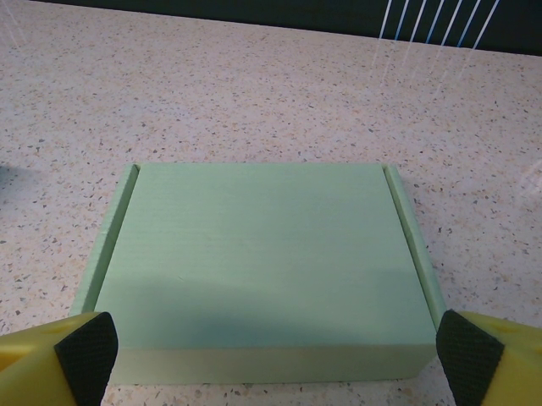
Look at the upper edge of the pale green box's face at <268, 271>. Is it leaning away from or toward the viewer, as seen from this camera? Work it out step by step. Normal (right, down, forward): (0.02, -0.64, -0.77)
Result: Away.
